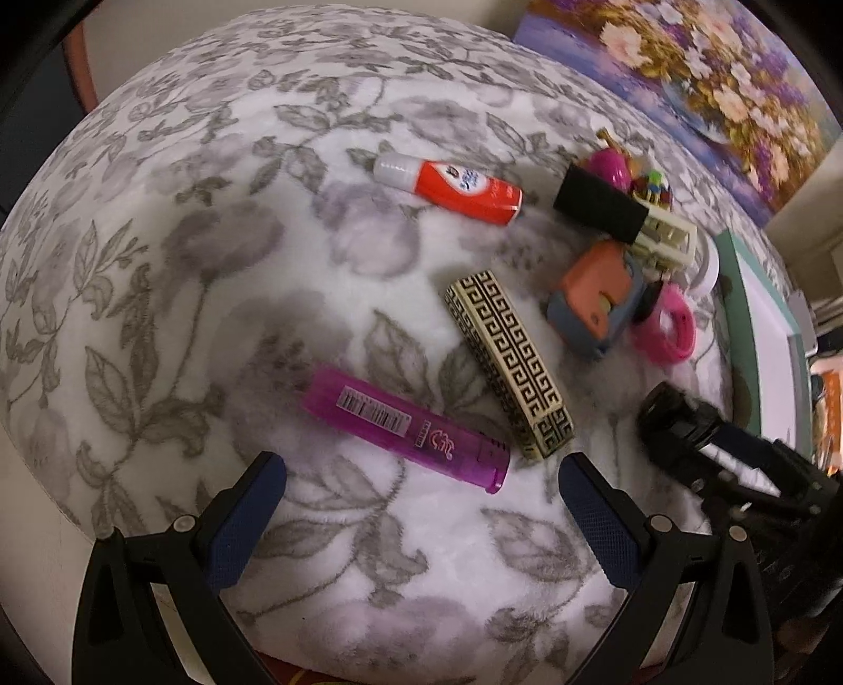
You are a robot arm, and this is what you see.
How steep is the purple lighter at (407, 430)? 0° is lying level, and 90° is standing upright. 0 deg
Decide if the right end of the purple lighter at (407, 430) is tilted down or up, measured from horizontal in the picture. down
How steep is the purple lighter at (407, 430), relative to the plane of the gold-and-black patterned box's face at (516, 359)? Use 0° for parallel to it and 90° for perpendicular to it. 0 deg
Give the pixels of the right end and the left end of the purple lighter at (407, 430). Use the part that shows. (507, 473) and (310, 383)
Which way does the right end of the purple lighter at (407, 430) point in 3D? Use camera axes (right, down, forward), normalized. [0.90, 0.43, 0.04]
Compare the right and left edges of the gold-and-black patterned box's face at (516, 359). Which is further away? the right edge
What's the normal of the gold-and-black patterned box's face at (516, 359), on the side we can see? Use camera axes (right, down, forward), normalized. [0.19, -0.32, -0.93]
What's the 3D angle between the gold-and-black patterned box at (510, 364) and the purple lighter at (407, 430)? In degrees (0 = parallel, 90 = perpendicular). 40 deg
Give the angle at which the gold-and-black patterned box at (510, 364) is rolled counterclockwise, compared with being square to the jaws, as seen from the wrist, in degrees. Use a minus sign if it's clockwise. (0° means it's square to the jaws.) 29
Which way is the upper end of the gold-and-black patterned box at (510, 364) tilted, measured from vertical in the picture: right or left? left
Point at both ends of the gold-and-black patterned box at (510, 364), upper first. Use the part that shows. (463, 277) and (553, 453)
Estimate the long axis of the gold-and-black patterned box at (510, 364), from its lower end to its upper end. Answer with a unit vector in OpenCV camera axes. [-0.44, -0.87, 0.21]
